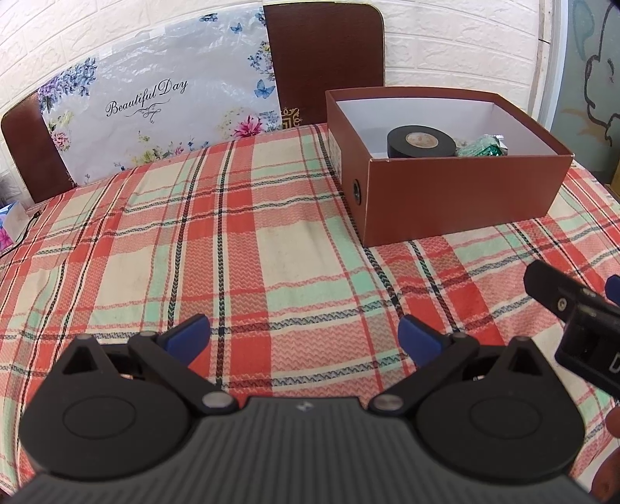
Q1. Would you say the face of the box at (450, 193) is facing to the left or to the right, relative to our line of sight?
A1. right

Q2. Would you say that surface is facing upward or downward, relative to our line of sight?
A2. down

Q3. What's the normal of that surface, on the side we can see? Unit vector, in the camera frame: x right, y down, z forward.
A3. [0.14, 0.78, -0.61]

